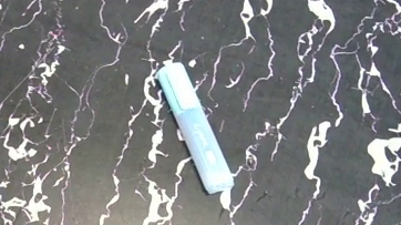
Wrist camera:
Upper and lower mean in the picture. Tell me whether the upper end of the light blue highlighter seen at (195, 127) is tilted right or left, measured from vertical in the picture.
Left.
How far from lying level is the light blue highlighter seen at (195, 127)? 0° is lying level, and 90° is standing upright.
3°.
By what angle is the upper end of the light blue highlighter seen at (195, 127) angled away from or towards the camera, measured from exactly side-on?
Away by 11°.
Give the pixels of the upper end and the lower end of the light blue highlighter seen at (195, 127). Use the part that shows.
(169, 63) and (222, 191)
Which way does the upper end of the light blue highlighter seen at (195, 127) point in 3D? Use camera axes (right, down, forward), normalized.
x=-0.38, y=-0.90, z=0.21
